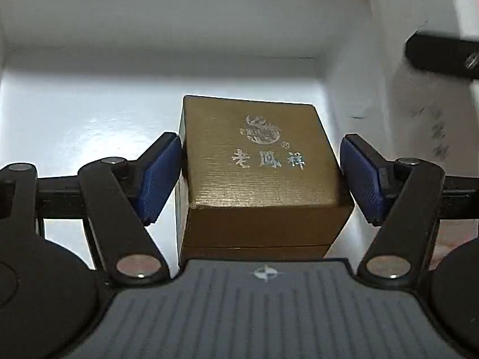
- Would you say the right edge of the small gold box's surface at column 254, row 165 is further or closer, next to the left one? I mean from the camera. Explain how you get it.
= Normal (right, down, forward): x=0.15, y=-0.59, z=-0.79
Result: further
